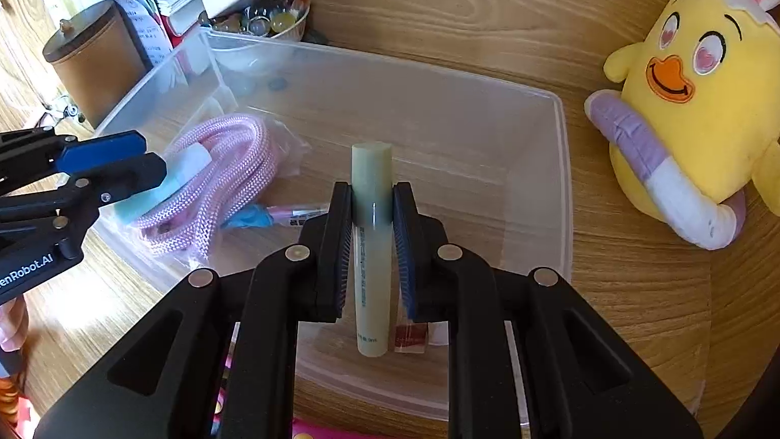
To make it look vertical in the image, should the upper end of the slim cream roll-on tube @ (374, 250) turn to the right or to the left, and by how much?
Turn it 1 degree to the left.
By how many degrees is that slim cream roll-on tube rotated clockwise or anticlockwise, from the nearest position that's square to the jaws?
0 degrees.
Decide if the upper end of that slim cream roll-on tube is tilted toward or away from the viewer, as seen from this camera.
Toward the viewer.
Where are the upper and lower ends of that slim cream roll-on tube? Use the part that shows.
(375, 142) and (372, 356)
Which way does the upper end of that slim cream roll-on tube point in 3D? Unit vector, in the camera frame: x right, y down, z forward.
x=0.02, y=-0.94, z=-0.33
